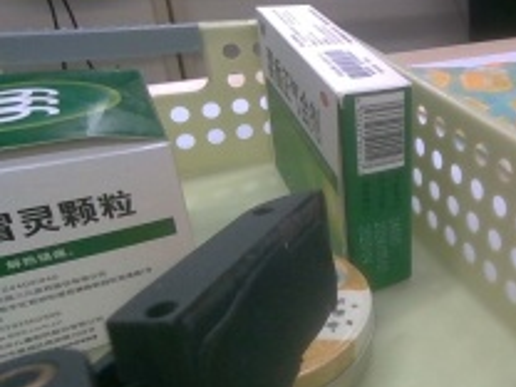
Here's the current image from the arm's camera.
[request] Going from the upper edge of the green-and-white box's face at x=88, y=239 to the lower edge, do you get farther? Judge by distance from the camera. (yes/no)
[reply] Yes.
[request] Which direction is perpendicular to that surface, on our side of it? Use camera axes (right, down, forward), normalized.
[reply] [0.30, 0.45, -0.84]
